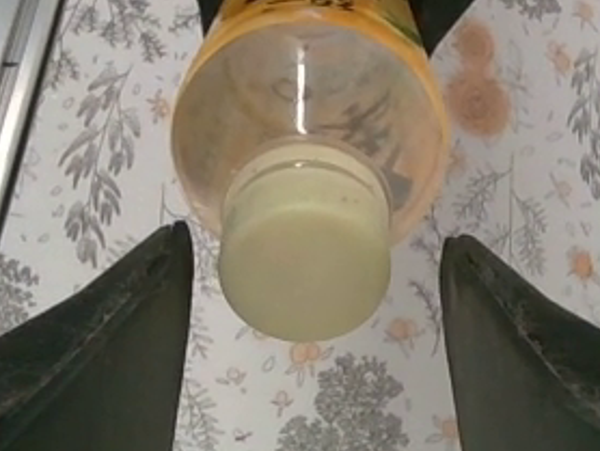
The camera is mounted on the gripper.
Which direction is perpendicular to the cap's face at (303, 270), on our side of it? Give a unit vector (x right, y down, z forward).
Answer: x=-0.01, y=0.49, z=-0.87
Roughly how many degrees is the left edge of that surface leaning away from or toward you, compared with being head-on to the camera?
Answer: 0°
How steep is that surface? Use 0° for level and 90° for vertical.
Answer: 45°
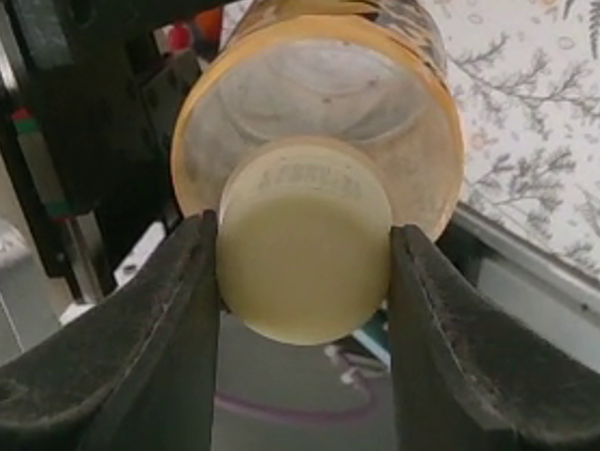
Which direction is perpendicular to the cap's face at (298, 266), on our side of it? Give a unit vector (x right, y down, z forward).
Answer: x=-0.05, y=0.35, z=-0.94
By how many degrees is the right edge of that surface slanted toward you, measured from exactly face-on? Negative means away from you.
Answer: 3
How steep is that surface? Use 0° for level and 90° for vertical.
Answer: 56°
